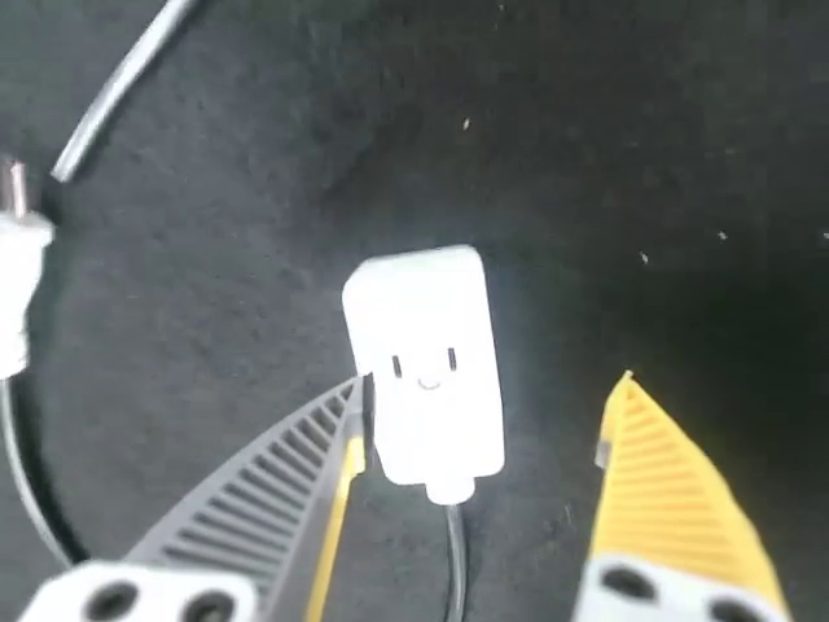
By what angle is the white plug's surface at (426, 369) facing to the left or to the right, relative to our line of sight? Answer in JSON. {"direction": "left", "degrees": 3}
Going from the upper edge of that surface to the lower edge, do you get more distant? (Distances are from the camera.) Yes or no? yes
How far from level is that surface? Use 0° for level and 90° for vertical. 4 deg
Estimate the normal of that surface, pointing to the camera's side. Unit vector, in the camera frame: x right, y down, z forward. [-0.07, 0.35, -0.93]
